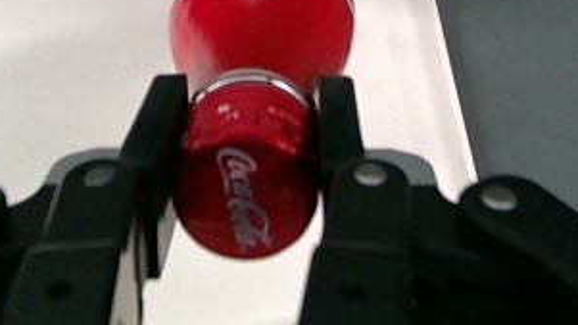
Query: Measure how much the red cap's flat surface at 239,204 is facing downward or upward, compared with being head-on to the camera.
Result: down by 37°
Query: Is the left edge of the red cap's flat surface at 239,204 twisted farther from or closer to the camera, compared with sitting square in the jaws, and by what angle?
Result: closer by 1°
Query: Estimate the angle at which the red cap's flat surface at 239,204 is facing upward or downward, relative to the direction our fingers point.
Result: down by 5°
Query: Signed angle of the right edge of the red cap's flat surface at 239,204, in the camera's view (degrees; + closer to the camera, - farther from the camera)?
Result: 4
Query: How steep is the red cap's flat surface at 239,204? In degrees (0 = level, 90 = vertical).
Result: 6°
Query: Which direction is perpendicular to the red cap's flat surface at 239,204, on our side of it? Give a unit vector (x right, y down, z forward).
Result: [0.01, 0.56, -0.83]
